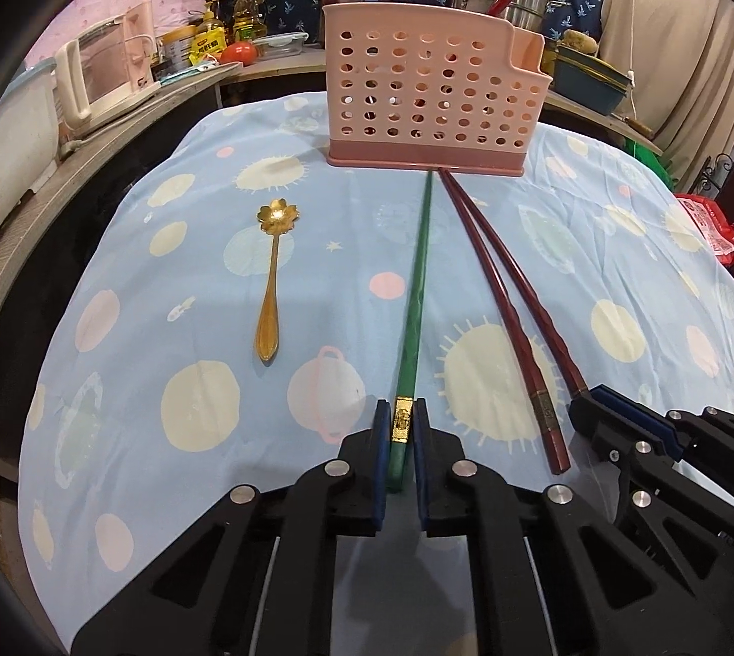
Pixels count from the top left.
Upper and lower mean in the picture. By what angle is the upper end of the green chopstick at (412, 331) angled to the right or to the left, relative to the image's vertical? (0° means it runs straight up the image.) right by 7 deg
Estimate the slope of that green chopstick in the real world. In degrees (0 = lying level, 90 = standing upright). 1 deg
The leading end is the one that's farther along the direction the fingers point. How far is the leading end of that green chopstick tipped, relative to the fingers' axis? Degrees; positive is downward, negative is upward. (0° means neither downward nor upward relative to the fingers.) -40
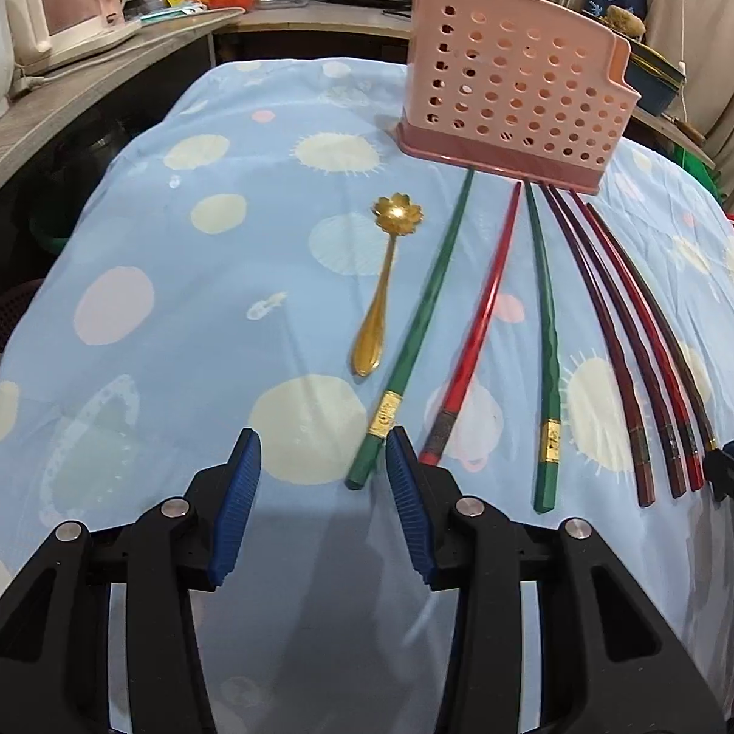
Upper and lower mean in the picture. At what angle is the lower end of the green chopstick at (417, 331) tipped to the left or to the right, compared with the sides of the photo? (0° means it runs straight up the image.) left by 21 deg
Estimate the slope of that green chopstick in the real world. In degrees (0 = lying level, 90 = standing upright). 0 deg
